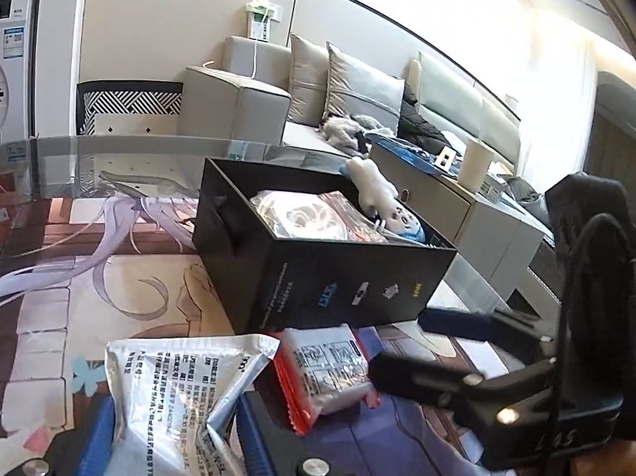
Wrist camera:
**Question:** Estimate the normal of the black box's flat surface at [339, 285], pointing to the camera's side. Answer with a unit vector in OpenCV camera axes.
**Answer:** [0.50, 0.52, -0.69]

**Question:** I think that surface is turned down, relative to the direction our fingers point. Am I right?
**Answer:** yes

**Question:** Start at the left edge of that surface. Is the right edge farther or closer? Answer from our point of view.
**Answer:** farther

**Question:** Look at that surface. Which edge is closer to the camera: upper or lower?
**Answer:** upper

